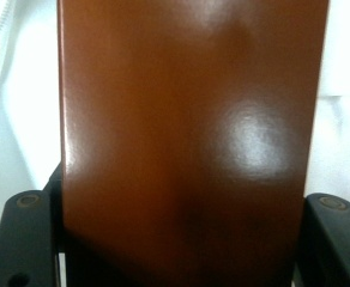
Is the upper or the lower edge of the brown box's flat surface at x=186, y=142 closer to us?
the upper edge
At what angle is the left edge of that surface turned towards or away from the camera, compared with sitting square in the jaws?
3° away from the camera
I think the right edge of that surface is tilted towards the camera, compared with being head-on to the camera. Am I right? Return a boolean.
false
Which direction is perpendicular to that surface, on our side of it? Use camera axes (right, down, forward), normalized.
[0.10, 0.15, -0.98]
